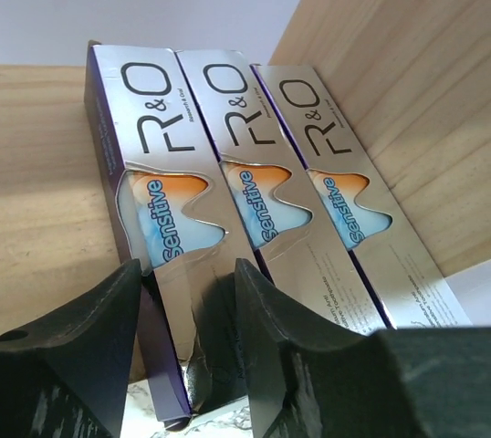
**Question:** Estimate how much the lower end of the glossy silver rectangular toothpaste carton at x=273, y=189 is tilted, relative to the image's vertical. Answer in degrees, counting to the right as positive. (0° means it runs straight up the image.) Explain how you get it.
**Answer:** Ends: lower x=349, y=341; upper x=197, y=38
Result: 27

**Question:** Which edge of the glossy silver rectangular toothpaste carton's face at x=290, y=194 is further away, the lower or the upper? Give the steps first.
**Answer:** Normal (right, down, forward): [0.38, -0.47, -0.80]
Result: The upper edge

